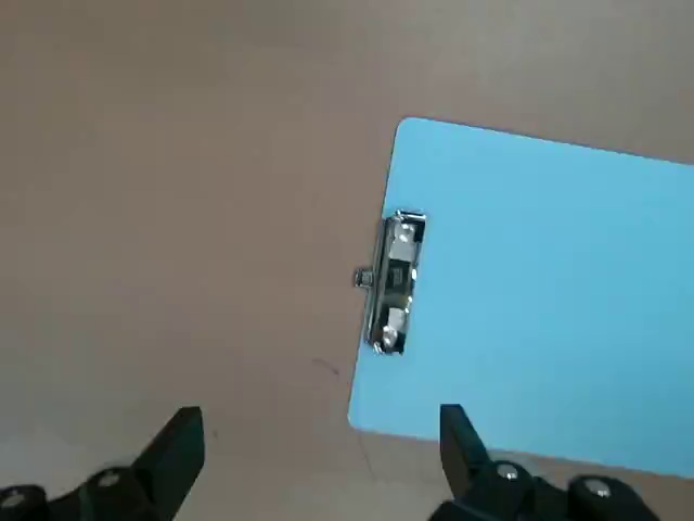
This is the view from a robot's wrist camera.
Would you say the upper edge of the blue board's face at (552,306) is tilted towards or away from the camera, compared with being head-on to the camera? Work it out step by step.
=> Normal (right, down, forward): (0.02, 0.14, -0.99)
Result: towards the camera
